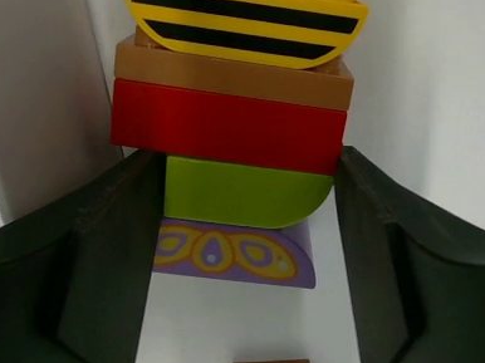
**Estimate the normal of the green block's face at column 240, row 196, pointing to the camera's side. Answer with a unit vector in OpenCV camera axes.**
[-0.04, 0.45, -0.89]

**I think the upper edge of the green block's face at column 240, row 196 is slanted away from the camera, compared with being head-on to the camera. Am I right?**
no

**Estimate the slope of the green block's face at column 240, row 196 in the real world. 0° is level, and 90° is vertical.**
1°

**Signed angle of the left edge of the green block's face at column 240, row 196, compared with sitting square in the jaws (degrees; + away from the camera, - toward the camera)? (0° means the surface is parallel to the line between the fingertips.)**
0

